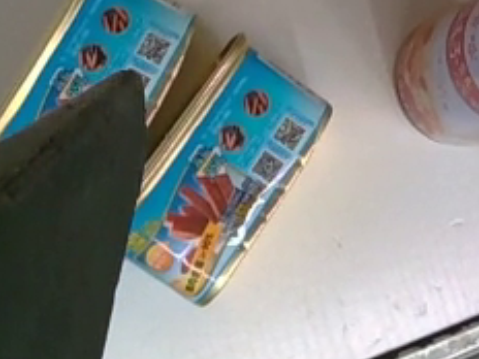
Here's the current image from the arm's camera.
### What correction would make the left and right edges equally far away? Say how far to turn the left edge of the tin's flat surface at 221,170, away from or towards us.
turn it away from us by 8°

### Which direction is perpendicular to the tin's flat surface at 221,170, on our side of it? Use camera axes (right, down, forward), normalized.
(0.15, 0.05, -0.99)

